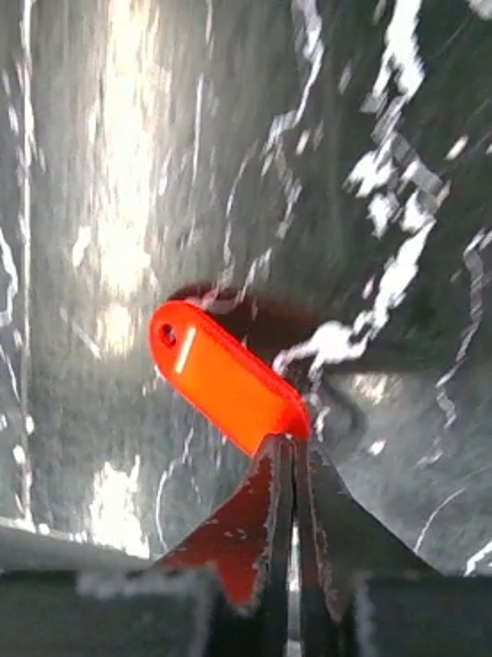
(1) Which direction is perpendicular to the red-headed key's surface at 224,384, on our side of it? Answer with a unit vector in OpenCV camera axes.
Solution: (-0.65, 0.19, -0.74)
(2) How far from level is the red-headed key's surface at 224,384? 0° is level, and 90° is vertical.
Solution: 29°
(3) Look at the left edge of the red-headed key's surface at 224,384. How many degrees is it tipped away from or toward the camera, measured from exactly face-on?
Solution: away by 44°
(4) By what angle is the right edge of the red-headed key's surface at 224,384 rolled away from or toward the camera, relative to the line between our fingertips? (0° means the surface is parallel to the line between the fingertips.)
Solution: toward by 36°
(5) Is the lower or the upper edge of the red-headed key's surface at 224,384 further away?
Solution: lower
